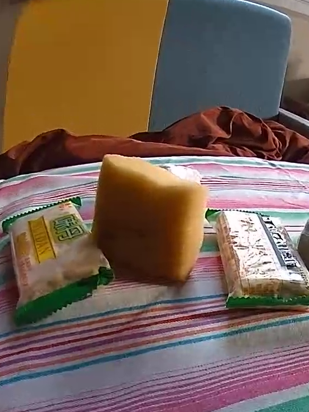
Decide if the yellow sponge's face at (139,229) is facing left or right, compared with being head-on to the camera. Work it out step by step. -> Normal (right, down, forward): (-0.47, 0.26, -0.84)
Result: left
